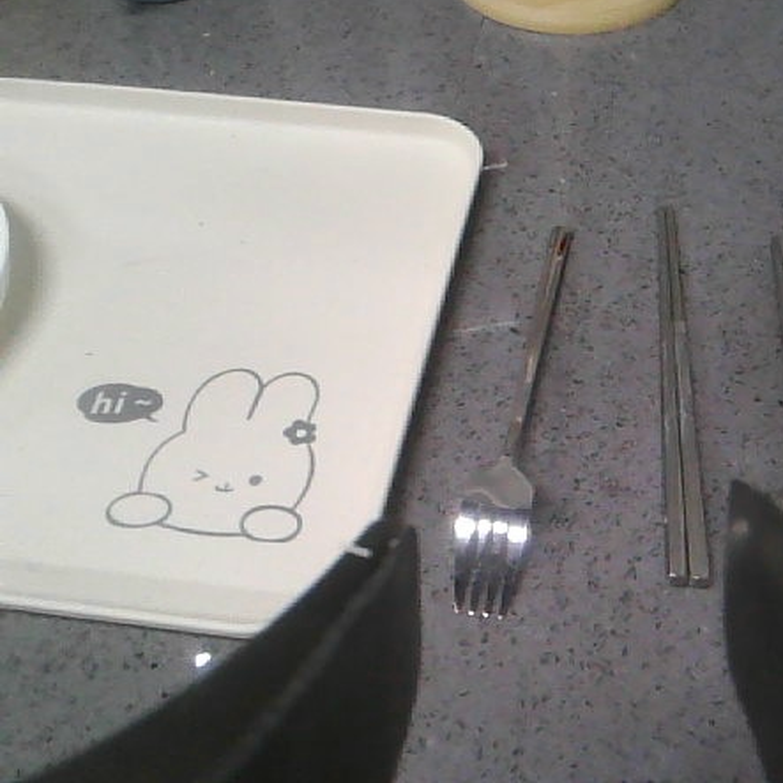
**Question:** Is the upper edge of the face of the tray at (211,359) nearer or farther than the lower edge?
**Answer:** Farther

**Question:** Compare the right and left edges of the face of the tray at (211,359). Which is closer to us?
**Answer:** Right

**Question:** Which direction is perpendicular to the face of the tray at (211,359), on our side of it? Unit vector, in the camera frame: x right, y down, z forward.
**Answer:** x=-0.15, y=-0.60, z=-0.79

